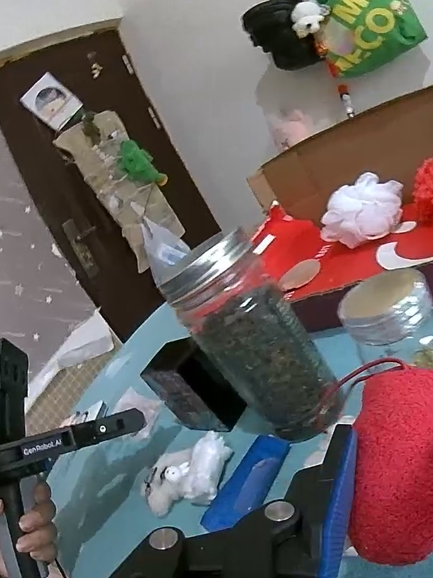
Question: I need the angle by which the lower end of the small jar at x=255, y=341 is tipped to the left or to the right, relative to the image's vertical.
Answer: 37 deg right

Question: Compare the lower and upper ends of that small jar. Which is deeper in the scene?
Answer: lower

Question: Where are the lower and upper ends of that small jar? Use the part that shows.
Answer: x=325, y=428 and x=191, y=251

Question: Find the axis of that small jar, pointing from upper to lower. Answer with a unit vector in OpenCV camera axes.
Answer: x=0.58, y=0.79, z=0.21

